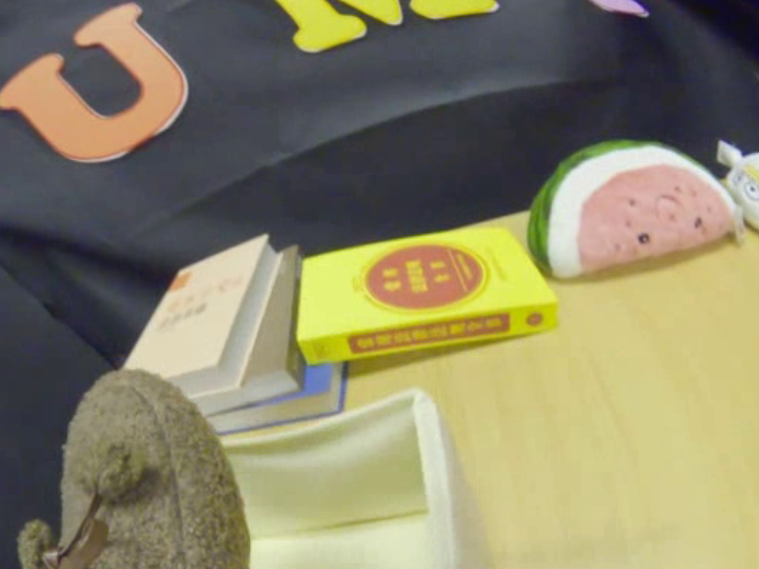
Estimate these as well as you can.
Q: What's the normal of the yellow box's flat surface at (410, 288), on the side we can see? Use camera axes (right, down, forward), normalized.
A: (-0.19, -0.80, -0.57)
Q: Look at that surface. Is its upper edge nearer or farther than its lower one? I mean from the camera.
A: Farther.
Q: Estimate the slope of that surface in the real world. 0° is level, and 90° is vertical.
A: 10°.
